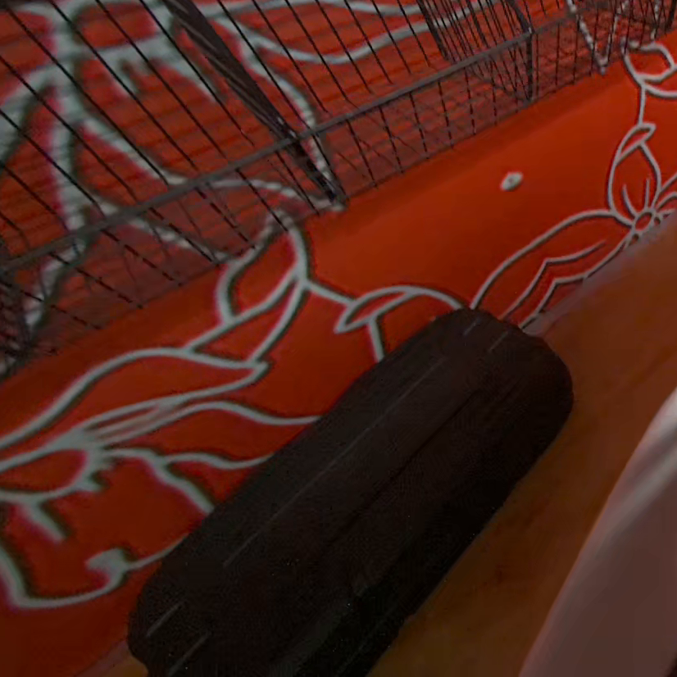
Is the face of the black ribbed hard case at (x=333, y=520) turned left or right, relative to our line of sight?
left
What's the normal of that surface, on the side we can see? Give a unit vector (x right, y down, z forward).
(-0.47, -0.64, -0.61)
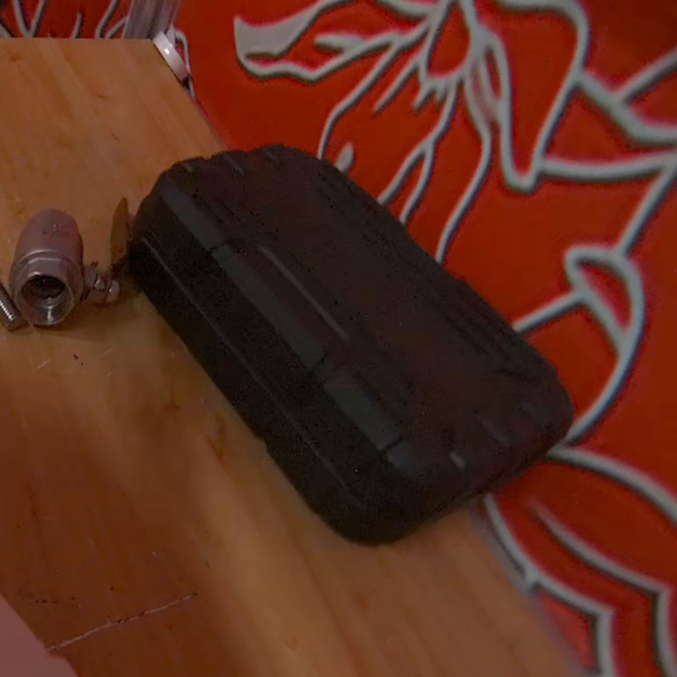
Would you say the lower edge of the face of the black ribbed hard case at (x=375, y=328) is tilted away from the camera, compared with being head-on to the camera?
no
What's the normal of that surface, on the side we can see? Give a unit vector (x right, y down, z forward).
(0.51, -0.67, -0.54)
